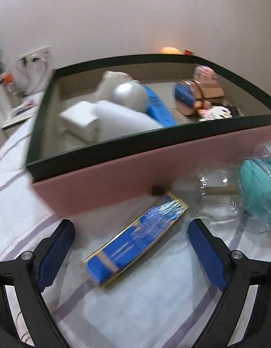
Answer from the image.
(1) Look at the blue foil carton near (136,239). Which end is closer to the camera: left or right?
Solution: Left.
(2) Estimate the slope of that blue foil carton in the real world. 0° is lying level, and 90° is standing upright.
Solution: 0 degrees.
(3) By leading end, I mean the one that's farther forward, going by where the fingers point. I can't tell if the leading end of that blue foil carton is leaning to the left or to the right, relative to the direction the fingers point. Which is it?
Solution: Right.
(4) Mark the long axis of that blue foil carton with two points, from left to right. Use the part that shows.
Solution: (89,275) and (180,198)
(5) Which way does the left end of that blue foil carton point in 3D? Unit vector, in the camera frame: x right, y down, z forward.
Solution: x=-0.74, y=0.53, z=-0.42
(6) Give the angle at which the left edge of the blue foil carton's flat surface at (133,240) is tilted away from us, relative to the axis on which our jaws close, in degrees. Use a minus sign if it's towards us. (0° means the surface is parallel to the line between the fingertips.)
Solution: 3
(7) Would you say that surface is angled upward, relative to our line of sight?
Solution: Yes.
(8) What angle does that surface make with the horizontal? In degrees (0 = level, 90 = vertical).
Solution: 0 degrees.
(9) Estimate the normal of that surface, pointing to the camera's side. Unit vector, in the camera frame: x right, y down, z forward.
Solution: x=-0.01, y=-0.63, z=-0.78
